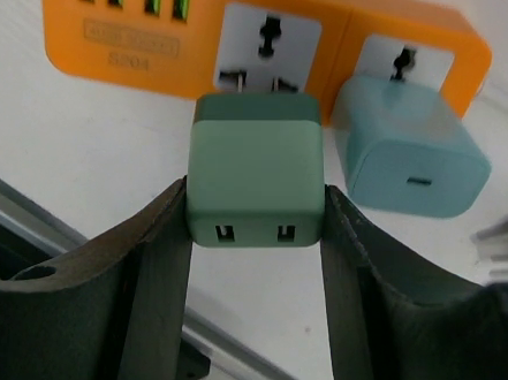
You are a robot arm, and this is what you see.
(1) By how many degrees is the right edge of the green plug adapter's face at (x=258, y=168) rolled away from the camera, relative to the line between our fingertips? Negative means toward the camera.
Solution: 1
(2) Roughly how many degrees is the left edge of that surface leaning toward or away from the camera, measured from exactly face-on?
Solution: Away by 2 degrees.
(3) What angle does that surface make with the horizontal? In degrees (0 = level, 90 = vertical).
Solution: 53 degrees.
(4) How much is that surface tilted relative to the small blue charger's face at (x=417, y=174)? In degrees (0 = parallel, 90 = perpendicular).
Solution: 54 degrees.
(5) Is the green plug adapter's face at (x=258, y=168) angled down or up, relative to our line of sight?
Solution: Up.
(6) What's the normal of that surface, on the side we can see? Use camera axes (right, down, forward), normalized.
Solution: (-0.04, -0.23, -0.97)
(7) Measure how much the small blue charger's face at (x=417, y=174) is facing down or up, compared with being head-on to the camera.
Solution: Down by 39 degrees.
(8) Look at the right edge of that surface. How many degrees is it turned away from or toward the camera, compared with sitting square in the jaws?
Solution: Toward by 1 degree.
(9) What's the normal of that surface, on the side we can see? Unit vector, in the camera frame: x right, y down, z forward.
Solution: (-0.06, 0.65, -0.76)
